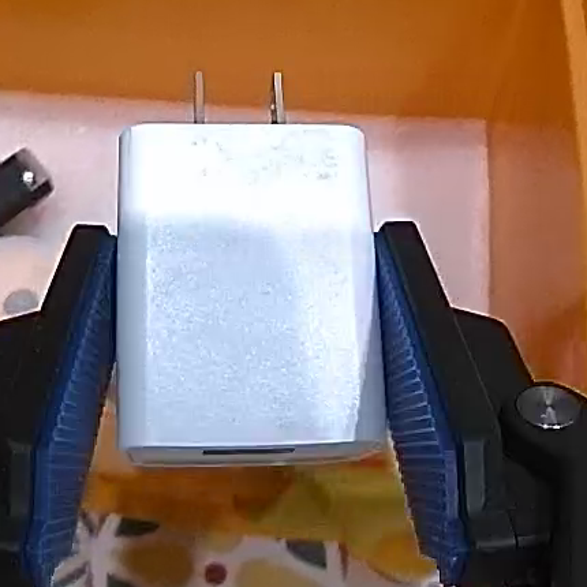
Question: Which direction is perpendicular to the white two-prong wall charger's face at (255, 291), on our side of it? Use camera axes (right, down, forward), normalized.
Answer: [0.03, -0.13, -0.99]

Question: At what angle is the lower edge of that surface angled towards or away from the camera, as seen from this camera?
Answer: 8° towards the camera

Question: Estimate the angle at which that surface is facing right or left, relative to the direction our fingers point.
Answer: 3° left

